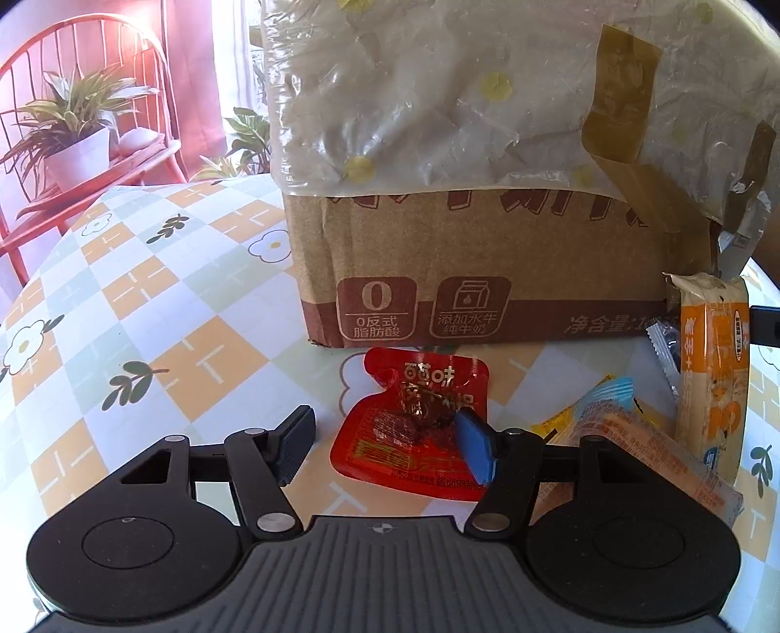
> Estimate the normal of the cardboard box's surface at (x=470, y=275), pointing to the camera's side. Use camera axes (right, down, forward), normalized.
[0.06, 0.73, -0.68]
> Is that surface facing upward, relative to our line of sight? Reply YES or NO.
NO
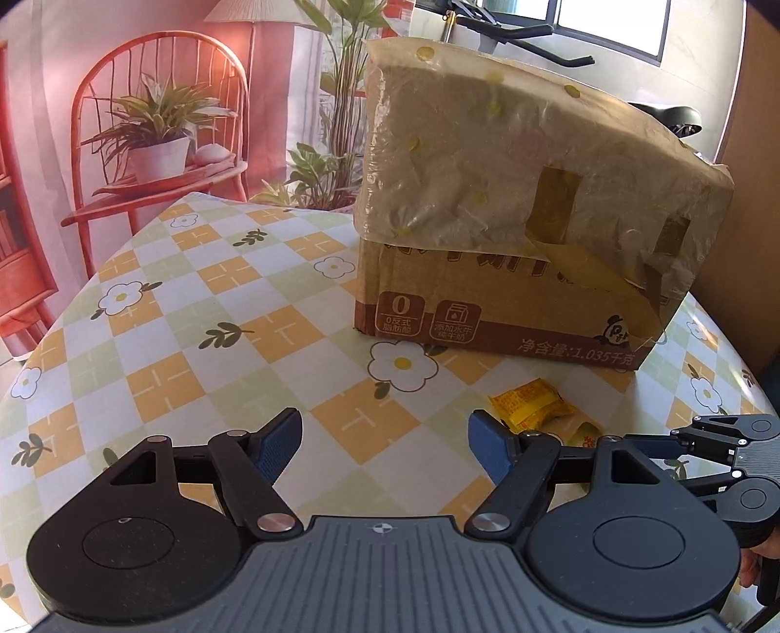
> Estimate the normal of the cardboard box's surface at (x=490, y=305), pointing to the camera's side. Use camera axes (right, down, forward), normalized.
[-0.08, 0.64, -0.77]
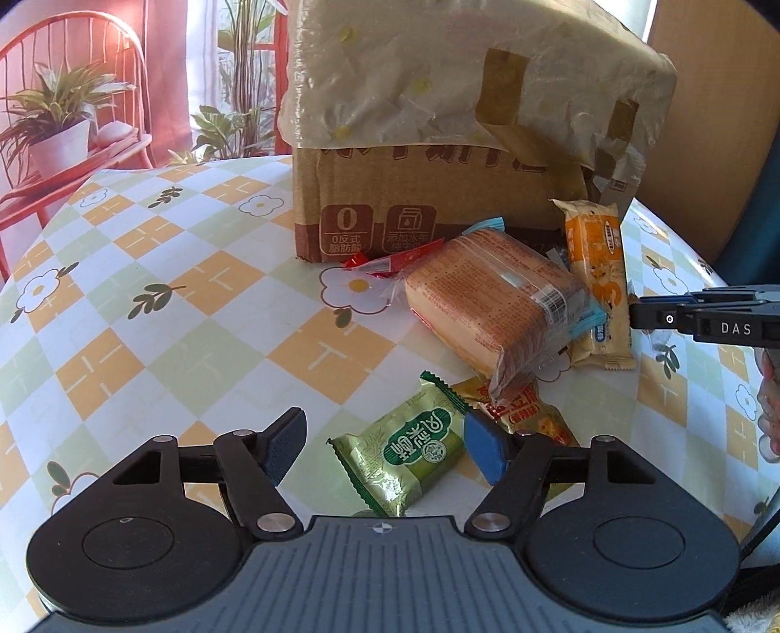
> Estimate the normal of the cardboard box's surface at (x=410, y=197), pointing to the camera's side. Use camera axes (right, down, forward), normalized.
[0.19, 0.72, -0.67]
